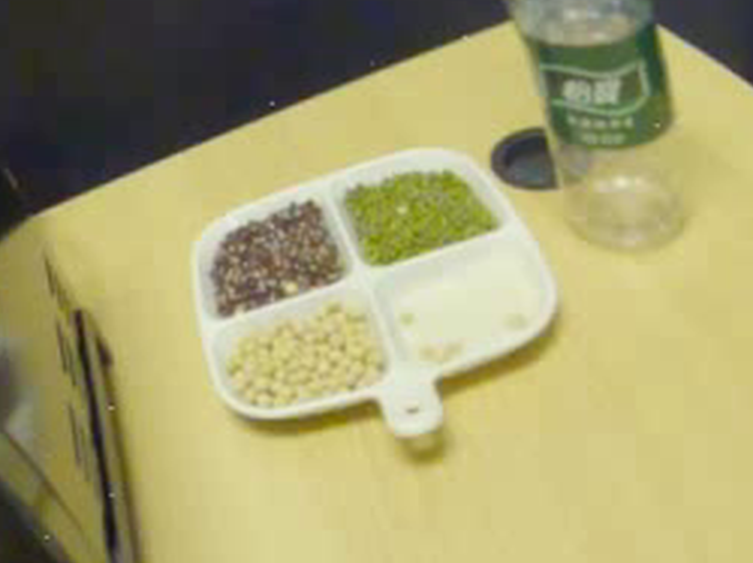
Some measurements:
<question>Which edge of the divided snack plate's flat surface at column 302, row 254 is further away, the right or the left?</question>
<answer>Left</answer>
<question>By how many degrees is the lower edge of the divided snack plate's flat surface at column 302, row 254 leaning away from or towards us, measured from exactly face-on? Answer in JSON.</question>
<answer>{"direction": "towards", "degrees": 50}</answer>
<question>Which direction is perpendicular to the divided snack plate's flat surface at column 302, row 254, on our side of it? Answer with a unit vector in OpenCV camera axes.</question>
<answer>(-0.23, -0.72, -0.66)</answer>
